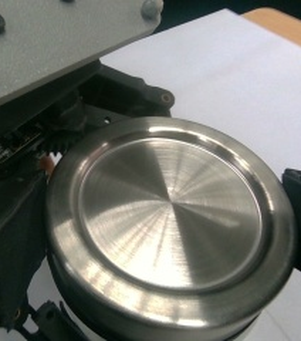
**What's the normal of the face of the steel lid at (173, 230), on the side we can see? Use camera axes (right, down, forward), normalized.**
(0.11, -0.61, -0.78)

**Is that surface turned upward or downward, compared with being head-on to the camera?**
upward

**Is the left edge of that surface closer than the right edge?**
yes

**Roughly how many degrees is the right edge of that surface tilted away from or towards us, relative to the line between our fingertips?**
4 deg away from us

